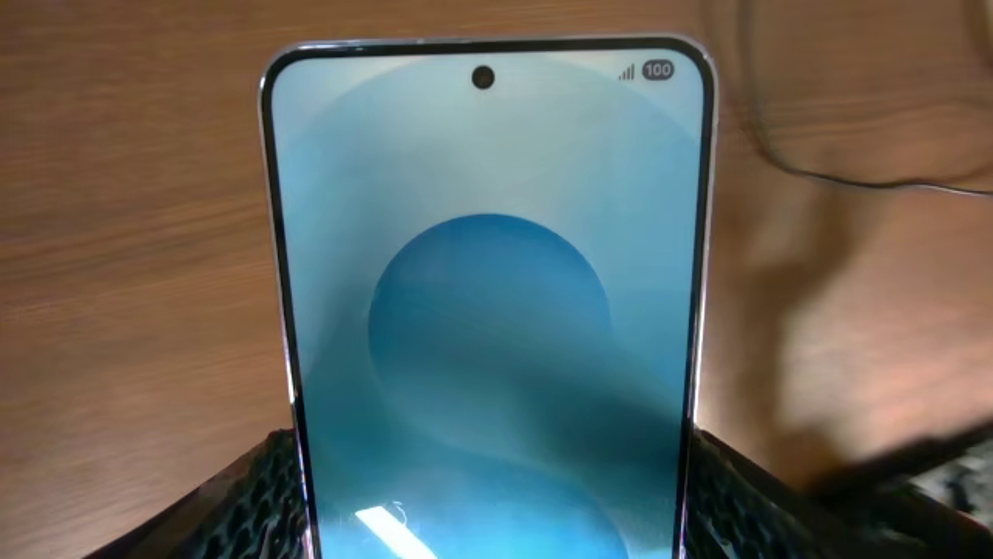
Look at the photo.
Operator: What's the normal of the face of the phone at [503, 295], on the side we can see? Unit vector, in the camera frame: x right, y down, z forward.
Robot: [-0.02, 0.19, -0.98]
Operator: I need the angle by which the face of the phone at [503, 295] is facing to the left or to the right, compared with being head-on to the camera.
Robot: 0°
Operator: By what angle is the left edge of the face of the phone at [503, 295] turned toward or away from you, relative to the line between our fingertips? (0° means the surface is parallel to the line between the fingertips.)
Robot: 1° away
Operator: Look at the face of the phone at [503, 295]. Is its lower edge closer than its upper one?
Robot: no
